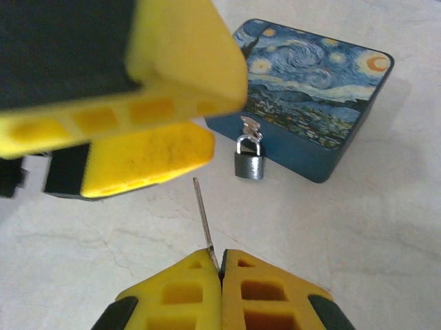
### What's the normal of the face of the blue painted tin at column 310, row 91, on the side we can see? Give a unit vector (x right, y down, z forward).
[-0.19, -0.47, -0.86]

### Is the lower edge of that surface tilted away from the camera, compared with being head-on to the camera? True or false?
false

